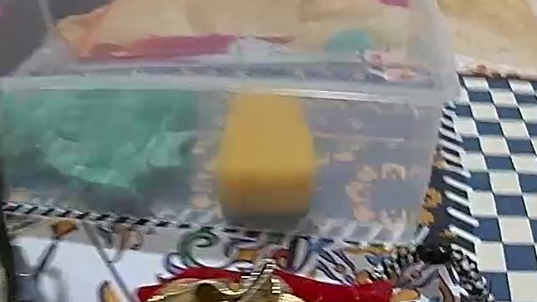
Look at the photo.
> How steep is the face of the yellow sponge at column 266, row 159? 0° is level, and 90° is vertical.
86°
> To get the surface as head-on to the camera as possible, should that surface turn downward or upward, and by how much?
turn it 43° upward
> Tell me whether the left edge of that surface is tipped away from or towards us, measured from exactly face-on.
away from us
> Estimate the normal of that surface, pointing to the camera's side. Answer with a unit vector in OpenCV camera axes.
[-0.18, 0.66, -0.73]
